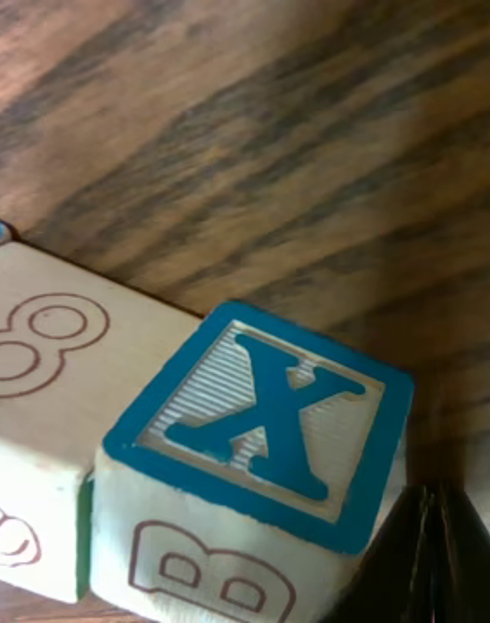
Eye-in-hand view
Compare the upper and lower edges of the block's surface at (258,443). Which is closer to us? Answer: the lower edge
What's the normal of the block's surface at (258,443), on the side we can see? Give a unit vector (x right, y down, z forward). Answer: [0.06, -0.68, -0.73]
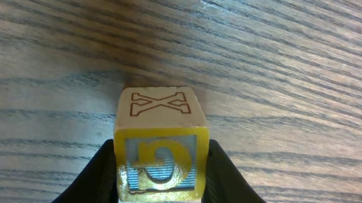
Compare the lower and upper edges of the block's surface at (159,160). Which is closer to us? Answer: the upper edge
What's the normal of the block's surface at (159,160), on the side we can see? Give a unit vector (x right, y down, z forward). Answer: [0.14, 0.36, -0.92]
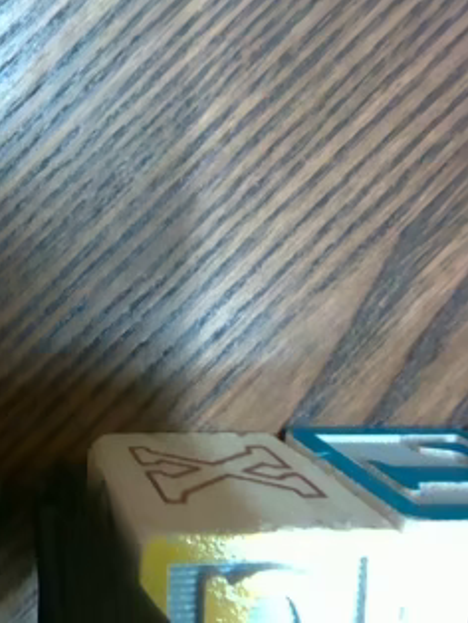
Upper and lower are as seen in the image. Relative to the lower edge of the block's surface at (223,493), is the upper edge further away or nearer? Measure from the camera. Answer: further away
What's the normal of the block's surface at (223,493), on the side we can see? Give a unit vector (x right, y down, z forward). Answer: [0.04, -0.97, -0.24]
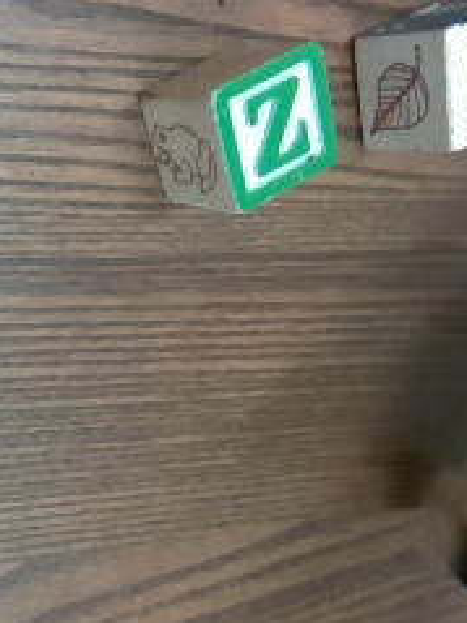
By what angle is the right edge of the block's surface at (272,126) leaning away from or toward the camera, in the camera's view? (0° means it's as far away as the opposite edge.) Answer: 38 degrees away from the camera
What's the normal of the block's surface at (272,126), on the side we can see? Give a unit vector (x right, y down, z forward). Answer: [0.59, 0.21, -0.78]
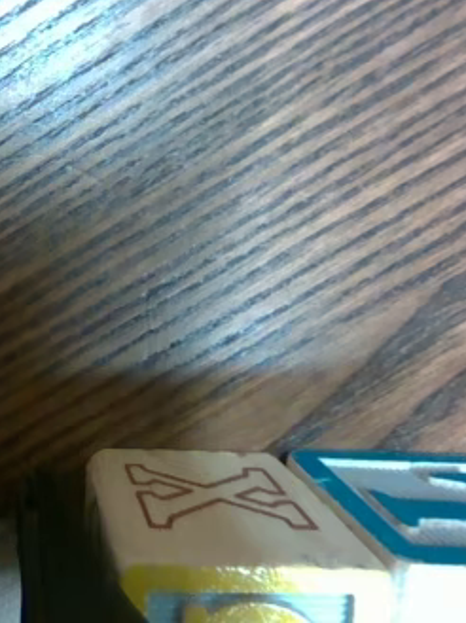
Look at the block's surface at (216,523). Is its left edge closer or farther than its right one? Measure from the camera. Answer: closer
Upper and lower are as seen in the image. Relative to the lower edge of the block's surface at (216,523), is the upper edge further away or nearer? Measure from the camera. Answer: further away
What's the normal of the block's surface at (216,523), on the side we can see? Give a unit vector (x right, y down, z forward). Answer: [0.12, -0.94, -0.30]
